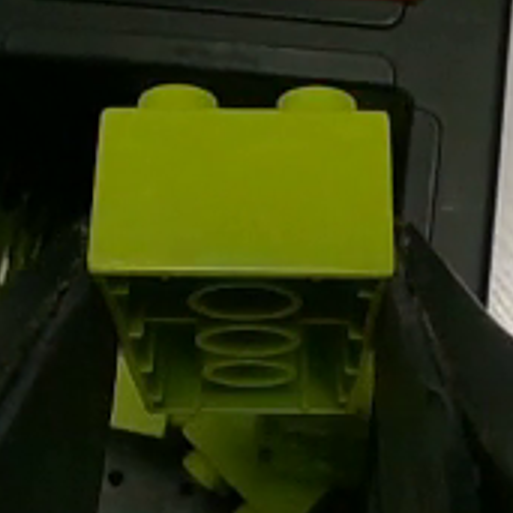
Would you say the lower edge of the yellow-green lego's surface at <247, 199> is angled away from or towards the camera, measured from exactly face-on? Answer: towards the camera
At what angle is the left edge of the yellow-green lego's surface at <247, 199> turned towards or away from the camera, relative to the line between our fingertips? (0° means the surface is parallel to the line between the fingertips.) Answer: towards the camera by 1 degree
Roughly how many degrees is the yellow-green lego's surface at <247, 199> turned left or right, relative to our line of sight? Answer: left by 1 degree
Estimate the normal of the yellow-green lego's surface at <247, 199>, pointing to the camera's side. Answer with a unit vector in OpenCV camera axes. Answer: (-0.01, -0.34, -0.94)
